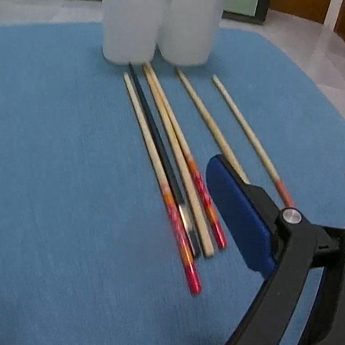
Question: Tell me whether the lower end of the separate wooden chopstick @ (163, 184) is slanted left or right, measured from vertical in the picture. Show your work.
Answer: Ends: lower (198, 294); upper (125, 73)
Result: Right.

